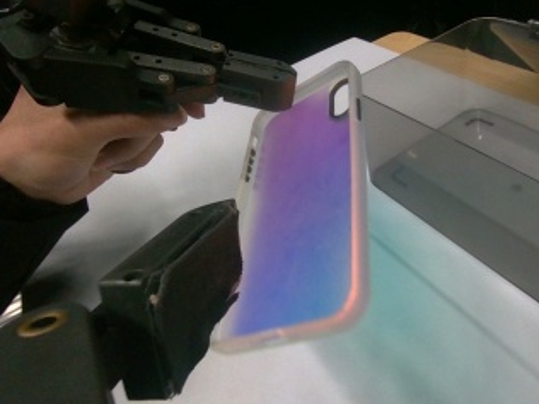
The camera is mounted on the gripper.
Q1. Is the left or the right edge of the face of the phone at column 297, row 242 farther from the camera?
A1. Left

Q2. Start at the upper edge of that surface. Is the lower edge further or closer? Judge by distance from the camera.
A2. Closer

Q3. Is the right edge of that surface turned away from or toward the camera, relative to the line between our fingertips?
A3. Toward

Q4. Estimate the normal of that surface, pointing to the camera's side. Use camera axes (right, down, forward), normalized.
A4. (-0.66, -0.57, -0.49)

